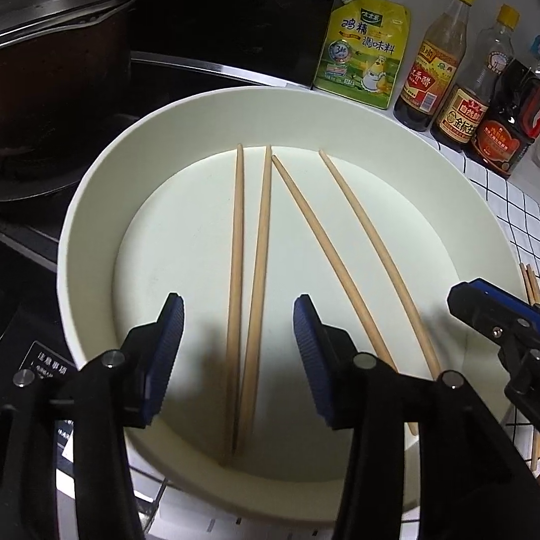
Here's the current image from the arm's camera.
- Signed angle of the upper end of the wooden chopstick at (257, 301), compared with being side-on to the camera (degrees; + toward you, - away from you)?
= -34
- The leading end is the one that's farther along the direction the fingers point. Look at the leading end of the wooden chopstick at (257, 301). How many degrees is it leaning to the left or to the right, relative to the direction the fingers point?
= 8 degrees right
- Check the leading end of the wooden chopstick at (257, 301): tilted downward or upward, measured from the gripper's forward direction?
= up
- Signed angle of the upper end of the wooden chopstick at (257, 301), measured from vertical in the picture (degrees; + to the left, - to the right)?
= -5
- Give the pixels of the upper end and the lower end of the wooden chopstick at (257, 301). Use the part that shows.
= (269, 145) and (241, 454)
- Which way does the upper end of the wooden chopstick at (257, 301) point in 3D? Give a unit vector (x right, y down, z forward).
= (0.05, -0.85, 0.52)
